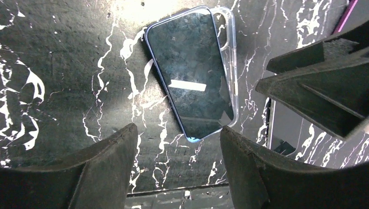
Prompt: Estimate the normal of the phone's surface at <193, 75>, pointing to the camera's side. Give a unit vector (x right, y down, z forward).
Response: [0.26, 0.42, -0.87]

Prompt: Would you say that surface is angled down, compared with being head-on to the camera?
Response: Yep

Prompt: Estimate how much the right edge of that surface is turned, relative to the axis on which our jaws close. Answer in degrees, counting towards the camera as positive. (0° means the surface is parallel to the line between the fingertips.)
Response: -14

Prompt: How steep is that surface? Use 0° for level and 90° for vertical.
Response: 9°

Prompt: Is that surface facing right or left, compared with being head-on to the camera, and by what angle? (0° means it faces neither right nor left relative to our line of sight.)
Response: 18° right

